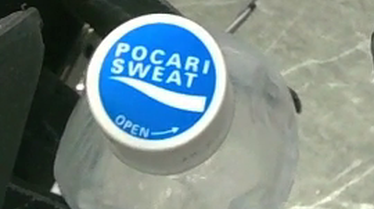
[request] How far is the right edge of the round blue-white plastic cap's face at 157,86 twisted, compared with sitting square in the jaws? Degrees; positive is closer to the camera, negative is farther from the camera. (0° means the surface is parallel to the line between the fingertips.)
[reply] -3
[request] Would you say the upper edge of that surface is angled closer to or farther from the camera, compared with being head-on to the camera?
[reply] farther
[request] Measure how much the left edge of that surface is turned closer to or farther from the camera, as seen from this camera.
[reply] 4 degrees farther
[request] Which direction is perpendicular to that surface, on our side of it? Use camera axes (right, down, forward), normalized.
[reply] [-0.02, -0.18, -0.98]
